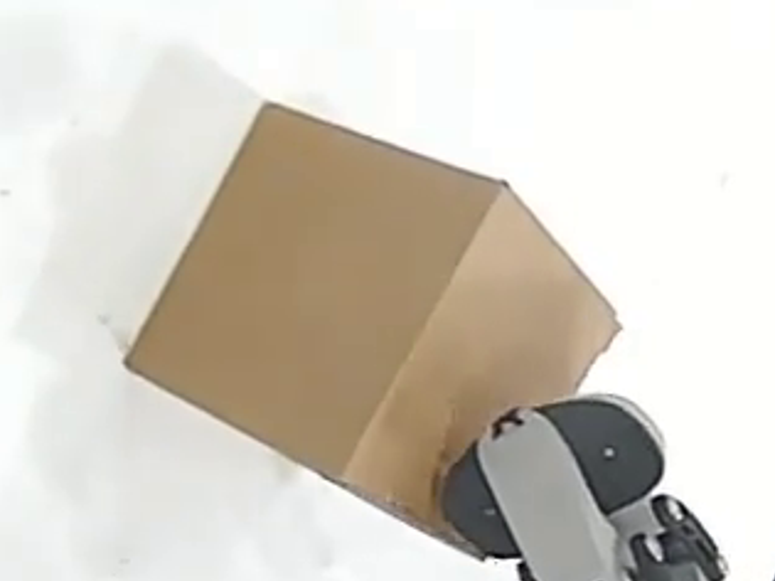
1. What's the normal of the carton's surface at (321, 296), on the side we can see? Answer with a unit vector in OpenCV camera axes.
(-0.50, -0.41, -0.76)
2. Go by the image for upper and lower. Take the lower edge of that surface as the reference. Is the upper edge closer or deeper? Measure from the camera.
Deeper
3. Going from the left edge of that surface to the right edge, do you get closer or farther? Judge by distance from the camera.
Closer
